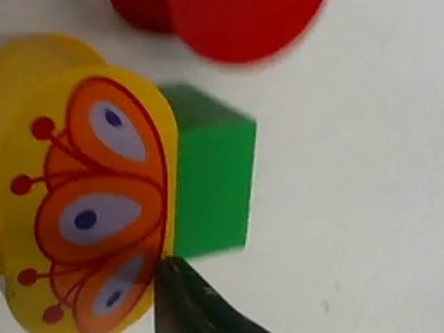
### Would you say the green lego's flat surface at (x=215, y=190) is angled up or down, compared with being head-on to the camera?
Down

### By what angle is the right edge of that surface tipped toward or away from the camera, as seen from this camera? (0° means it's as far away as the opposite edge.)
32° away from the camera

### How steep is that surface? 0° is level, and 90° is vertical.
2°

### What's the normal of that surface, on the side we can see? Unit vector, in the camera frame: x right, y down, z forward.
[0.49, 0.38, -0.78]

